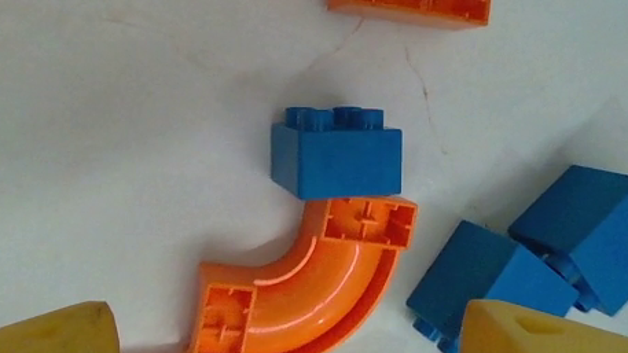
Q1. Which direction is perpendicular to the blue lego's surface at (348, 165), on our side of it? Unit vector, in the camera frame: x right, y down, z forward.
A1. [0.31, 0.18, -0.93]

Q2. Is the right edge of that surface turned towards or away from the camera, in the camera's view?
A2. Away from the camera

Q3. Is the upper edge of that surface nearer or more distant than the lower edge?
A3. Nearer

